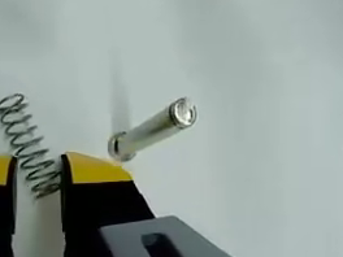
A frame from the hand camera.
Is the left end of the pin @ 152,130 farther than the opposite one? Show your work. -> Ends: left 109,153; right 194,105
Axis, right to left (right, down, forward): [-0.55, 0.28, 0.79]
Result: yes
